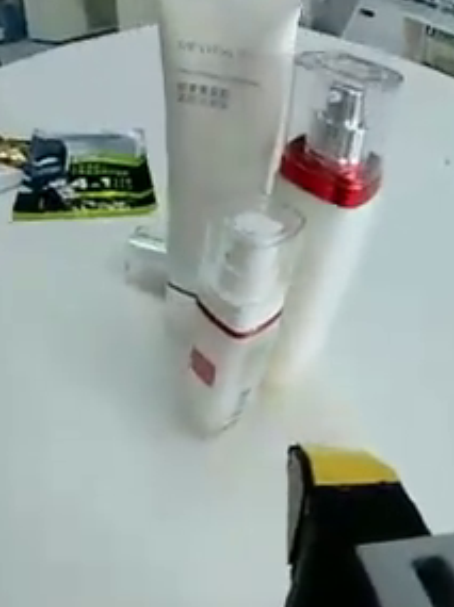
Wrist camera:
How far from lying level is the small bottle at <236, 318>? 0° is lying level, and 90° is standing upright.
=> 83°
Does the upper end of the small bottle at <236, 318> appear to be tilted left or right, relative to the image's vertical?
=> right
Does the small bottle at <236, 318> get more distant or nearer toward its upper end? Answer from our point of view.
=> nearer
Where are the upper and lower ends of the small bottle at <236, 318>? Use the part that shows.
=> <258, 200> and <206, 434>
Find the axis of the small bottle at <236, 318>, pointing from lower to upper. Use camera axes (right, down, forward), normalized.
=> x=0.14, y=-0.77, z=-0.62
